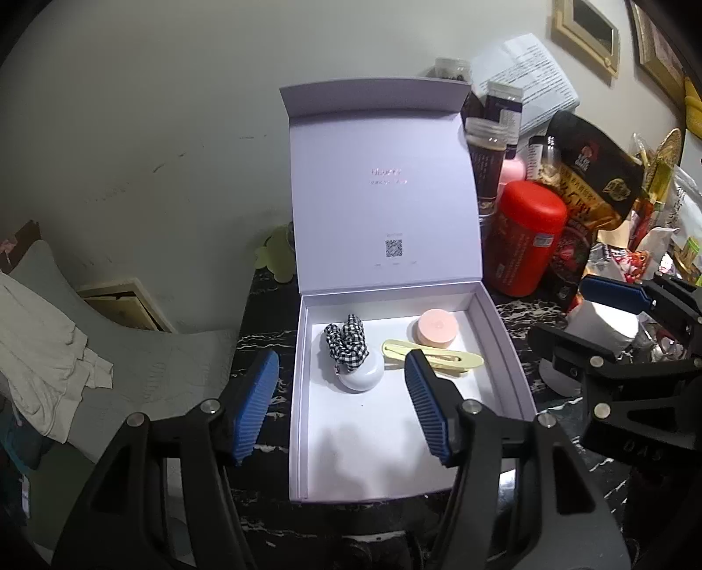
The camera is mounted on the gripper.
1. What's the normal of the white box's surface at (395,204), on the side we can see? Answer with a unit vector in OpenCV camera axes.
(0.00, 0.11, -0.99)
